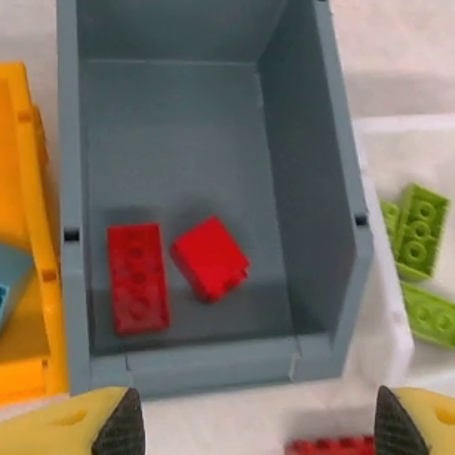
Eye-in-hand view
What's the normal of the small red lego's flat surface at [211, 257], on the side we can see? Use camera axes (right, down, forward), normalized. x=0.20, y=-0.27, z=-0.94
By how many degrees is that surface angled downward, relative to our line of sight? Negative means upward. -13
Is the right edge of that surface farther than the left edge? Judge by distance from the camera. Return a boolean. true
